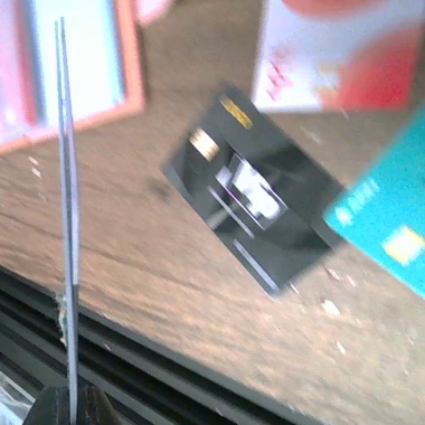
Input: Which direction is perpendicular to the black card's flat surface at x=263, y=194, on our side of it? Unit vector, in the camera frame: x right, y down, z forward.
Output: x=-0.51, y=0.10, z=-0.86
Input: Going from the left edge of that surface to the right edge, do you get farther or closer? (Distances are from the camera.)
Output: Closer.
